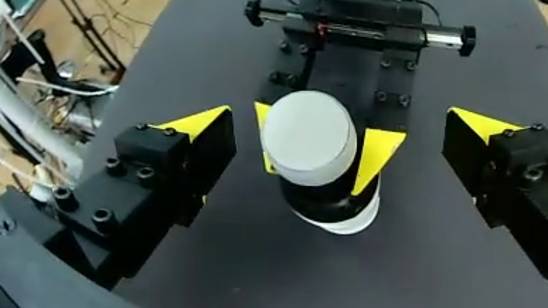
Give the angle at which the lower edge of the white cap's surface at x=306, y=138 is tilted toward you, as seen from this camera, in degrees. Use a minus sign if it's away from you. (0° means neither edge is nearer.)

19

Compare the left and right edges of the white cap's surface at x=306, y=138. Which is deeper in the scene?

the left edge

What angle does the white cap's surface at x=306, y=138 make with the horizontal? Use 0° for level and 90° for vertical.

6°

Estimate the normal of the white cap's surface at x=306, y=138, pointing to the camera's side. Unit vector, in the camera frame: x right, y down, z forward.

[-0.27, -0.28, -0.92]

